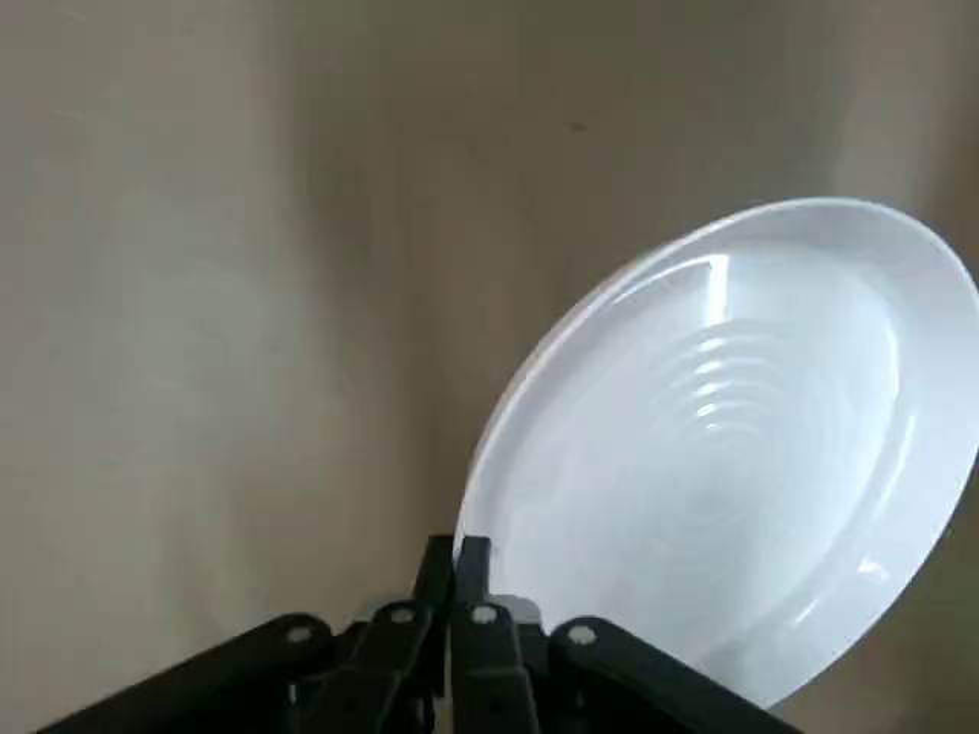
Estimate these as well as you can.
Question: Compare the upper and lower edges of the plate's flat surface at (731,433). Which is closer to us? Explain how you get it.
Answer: Normal (right, down, forward): x=0.27, y=0.30, z=-0.91
Result: upper

